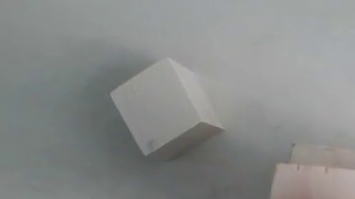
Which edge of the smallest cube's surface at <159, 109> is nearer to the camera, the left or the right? Right.
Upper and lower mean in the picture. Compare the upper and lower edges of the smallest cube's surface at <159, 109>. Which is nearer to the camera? Lower.
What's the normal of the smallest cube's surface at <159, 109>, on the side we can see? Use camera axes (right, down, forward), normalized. (-0.36, -0.18, -0.91)
